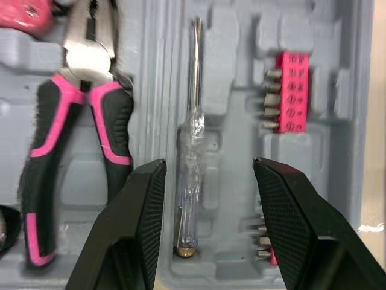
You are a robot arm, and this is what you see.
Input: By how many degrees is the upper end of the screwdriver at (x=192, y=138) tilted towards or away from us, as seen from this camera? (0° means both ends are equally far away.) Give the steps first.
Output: Ends: upper (x=198, y=17); lower (x=185, y=257)
Axis, lower to upper (right, down, forward): [0.05, -1.00, -0.05]
Result: towards us by 2°
